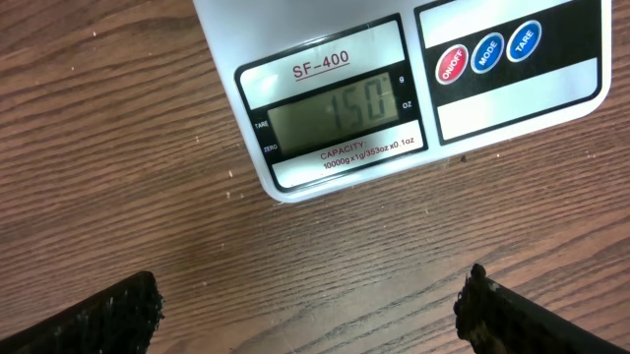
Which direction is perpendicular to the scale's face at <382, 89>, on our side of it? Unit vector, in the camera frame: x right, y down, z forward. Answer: x=0.01, y=0.32, z=-0.95
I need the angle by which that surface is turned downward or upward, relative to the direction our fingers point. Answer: 7 degrees up.
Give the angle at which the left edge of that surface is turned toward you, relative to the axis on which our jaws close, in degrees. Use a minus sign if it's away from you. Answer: 1
